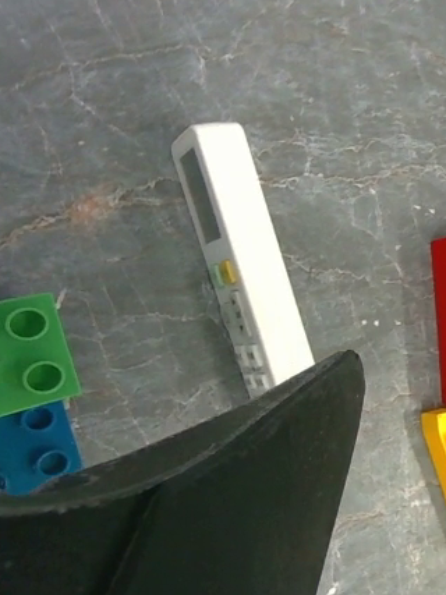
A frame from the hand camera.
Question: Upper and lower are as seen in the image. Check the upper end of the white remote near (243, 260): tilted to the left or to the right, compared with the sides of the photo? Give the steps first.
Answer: Ends: upper (204, 123); lower (281, 387)
Result: to the left

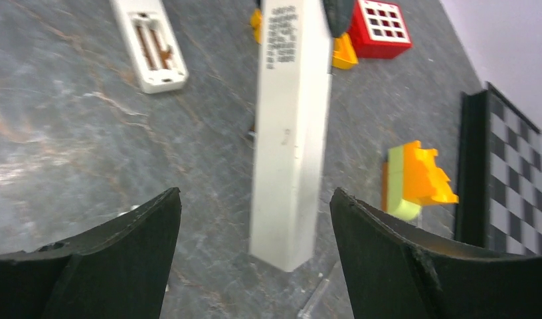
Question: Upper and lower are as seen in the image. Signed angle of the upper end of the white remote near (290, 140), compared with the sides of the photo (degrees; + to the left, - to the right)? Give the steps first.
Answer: Ends: upper (297, 0); lower (282, 271)
Result: -3

